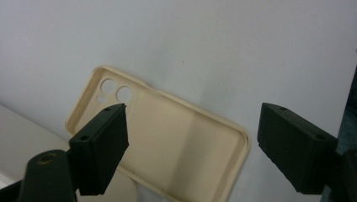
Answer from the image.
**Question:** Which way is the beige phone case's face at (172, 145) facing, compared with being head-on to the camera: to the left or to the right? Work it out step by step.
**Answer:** Normal (right, down, forward): (-0.18, -0.20, -0.96)
Result: to the left

